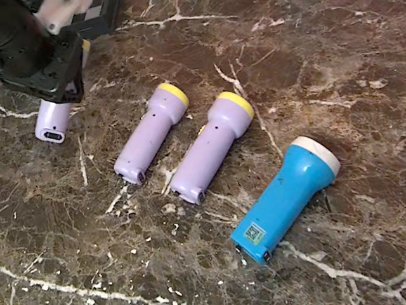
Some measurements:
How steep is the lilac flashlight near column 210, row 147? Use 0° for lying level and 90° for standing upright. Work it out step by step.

Ends: lower column 179, row 196; upper column 241, row 97
Axis, upper to lower (right, down, forward): (-0.54, 0.80, -0.28)
Up: (-0.27, -0.56, -0.79)
Result: 5°.

